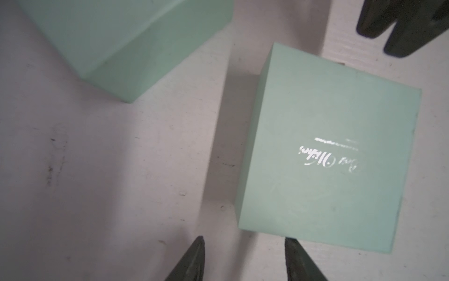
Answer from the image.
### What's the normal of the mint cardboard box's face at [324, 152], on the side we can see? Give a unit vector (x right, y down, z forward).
[0.04, -0.04, -1.00]

